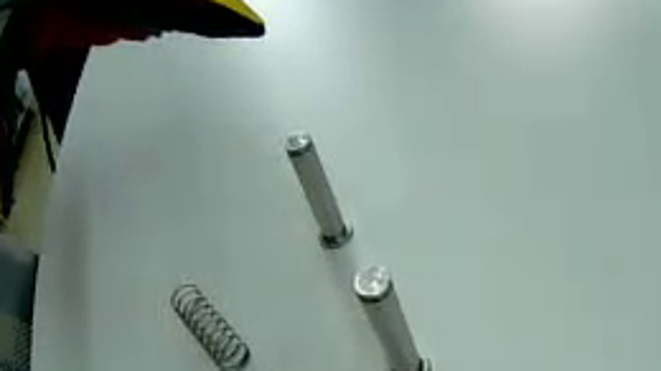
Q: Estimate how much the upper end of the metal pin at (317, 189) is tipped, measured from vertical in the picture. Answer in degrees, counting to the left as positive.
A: 23
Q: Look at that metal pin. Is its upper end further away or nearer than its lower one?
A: Nearer.
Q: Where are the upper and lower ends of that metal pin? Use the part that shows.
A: (294, 133) and (341, 245)
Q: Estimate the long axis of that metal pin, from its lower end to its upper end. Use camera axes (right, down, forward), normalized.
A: x=-0.29, y=-0.72, z=-0.63
